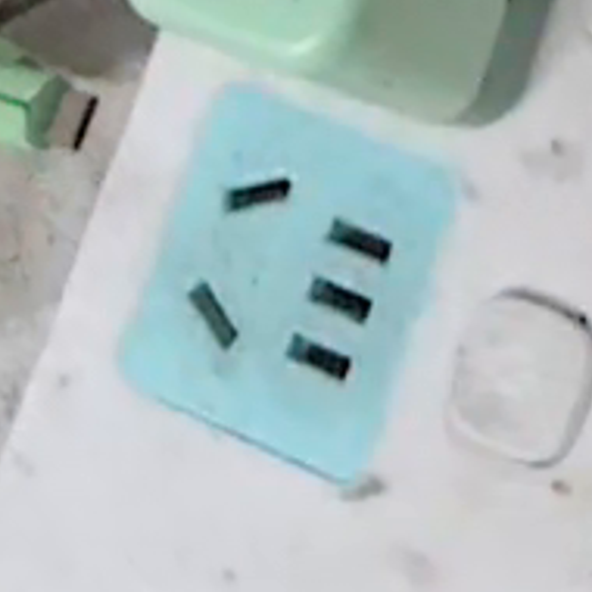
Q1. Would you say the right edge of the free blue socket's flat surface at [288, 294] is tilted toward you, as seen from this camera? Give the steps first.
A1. Normal (right, down, forward): [-0.47, -0.09, -0.88]
Result: yep

